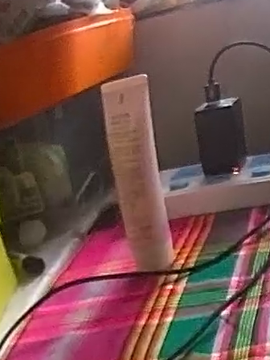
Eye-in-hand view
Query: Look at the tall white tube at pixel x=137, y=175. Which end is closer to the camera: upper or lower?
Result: upper
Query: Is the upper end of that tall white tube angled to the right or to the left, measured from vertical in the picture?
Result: left
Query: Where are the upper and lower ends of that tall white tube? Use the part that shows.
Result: x=127, y=77 and x=157, y=272
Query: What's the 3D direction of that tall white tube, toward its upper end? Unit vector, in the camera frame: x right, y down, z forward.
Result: [-0.23, -0.95, -0.20]
